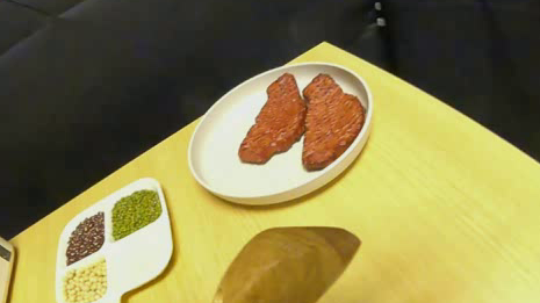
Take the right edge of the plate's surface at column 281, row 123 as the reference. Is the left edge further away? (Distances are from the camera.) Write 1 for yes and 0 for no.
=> 1
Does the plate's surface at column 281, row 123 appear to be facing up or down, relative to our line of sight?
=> up
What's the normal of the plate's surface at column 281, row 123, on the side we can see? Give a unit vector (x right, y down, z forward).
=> (-0.49, -0.58, -0.65)
